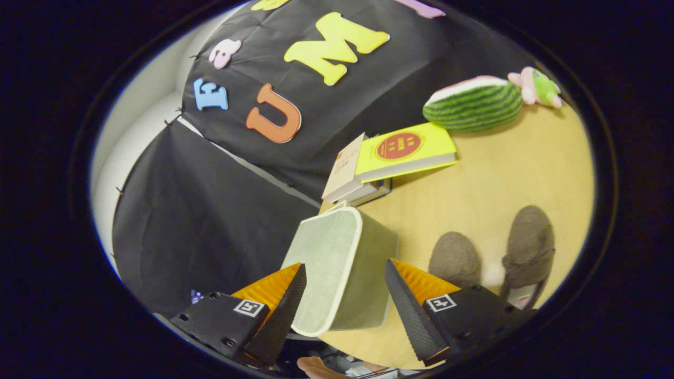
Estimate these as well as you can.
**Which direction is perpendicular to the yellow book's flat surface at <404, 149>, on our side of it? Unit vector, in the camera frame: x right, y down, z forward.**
[-0.52, -0.62, -0.58]

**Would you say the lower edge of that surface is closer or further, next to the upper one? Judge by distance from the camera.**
Closer

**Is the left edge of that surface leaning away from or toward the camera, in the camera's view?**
Away

